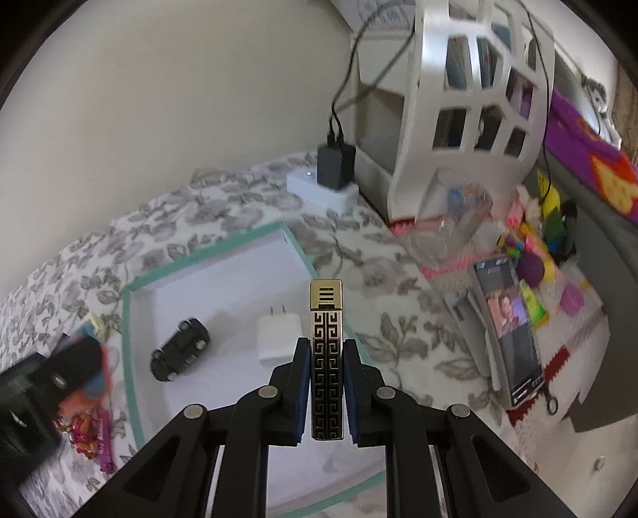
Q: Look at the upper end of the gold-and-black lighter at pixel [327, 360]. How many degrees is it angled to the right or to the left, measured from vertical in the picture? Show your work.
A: Ends: upper [326, 279]; lower [328, 440]
Result: 1° left
